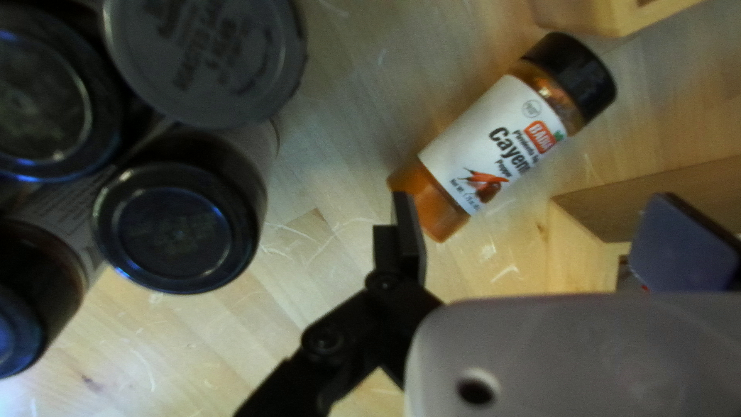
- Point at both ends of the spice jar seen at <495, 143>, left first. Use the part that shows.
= <411, 215> and <597, 57>
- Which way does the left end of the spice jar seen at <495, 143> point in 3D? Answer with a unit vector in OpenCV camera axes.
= [-0.73, 0.65, 0.20]
